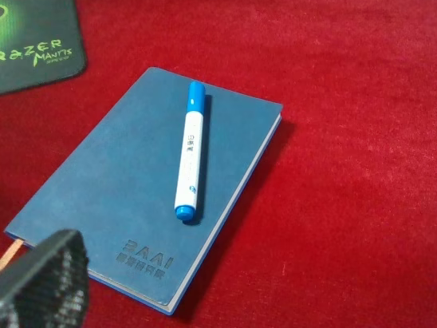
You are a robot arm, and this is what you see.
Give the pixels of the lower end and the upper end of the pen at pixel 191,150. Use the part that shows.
183,220 and 198,82
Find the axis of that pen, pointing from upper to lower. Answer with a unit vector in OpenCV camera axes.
(-0.05, 0.80, -0.60)
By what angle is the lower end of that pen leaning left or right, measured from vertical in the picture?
6° left.
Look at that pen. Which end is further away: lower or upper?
The upper end.
